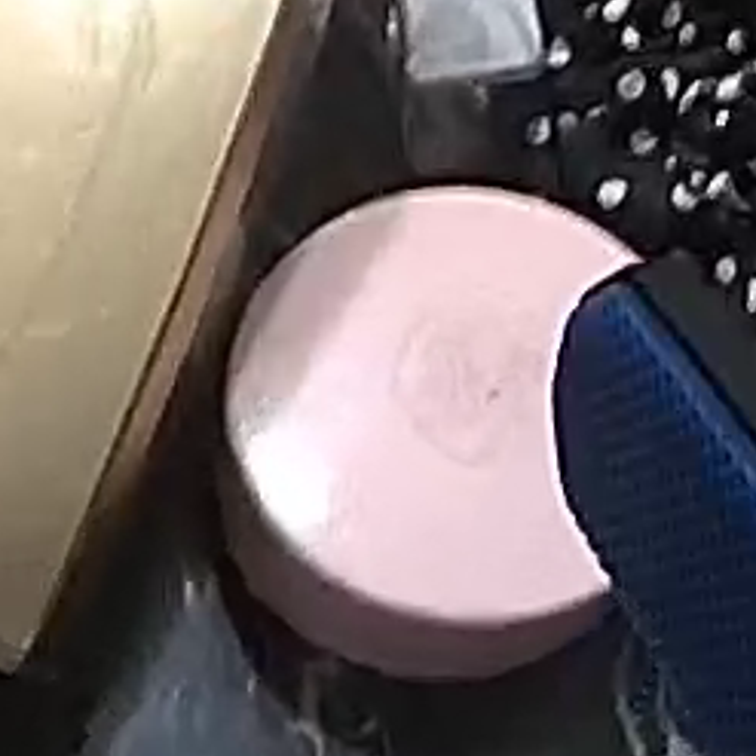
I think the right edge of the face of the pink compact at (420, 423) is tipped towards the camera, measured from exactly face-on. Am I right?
No.

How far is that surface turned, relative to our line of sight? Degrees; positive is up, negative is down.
27

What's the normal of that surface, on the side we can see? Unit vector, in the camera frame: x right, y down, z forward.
x=0.15, y=-0.47, z=-0.87

